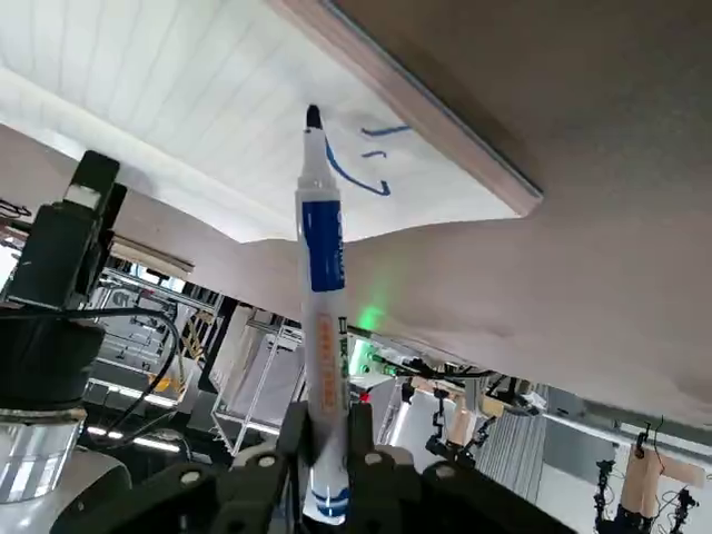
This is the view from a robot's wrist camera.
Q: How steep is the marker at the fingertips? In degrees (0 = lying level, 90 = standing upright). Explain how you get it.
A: Ends: lower 334,519; upper 313,105
Axis, upper to lower (right, down, forward): x=0.04, y=0.98, z=0.17
Up: x=-0.33, y=0.92, z=-0.22
Result: 58 deg
